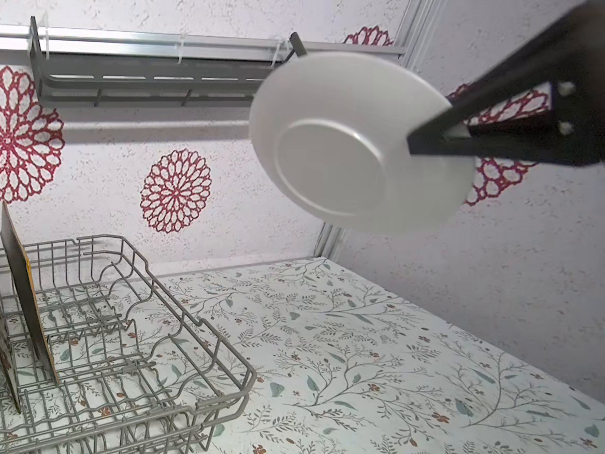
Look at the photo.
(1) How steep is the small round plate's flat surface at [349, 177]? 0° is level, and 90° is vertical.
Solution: 59°
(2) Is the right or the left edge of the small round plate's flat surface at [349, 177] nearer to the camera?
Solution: The right edge
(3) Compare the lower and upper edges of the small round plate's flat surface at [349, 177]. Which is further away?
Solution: The lower edge
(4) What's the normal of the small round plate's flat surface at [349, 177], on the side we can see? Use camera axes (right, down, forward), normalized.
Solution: [-0.42, 0.64, -0.65]
